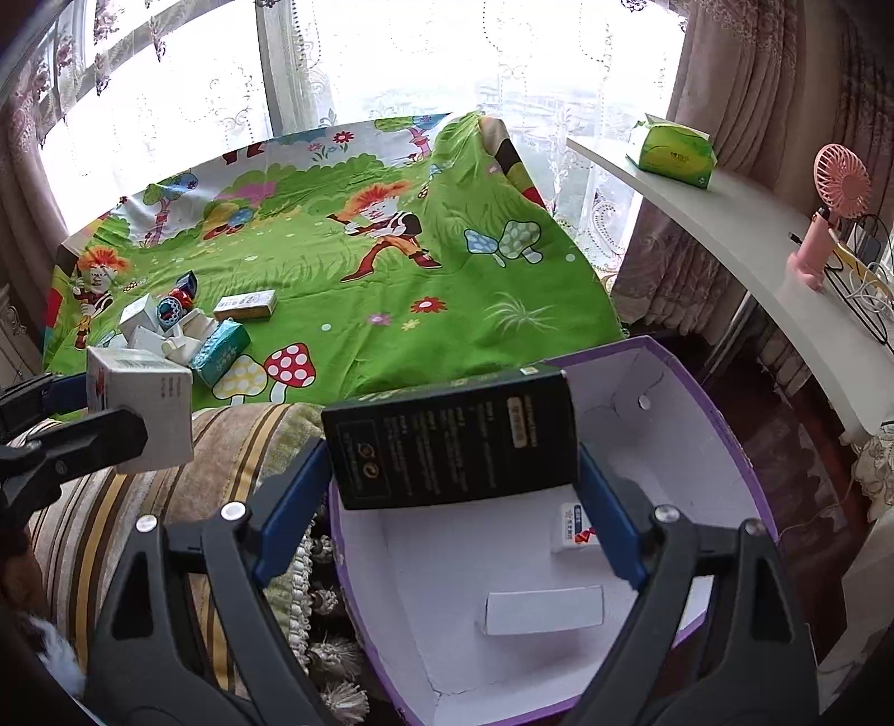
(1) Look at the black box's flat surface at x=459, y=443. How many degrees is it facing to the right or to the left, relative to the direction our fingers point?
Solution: left by 5°
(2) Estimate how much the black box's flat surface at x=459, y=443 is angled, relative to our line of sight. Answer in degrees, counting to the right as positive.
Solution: -4
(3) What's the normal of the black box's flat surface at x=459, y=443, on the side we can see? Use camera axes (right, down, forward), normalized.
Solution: x=-0.10, y=-0.02, z=-1.00
